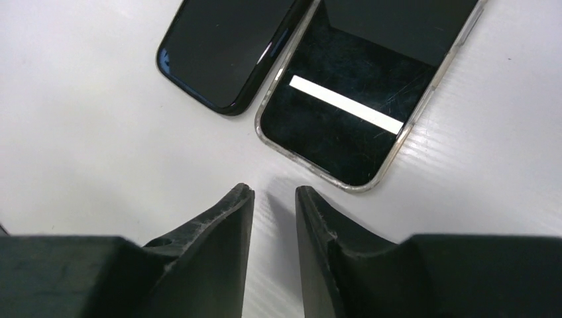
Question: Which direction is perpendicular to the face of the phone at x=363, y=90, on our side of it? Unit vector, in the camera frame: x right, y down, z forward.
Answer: [-0.35, -0.05, -0.93]

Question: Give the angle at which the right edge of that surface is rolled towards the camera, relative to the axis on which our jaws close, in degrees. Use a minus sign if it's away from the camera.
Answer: 21

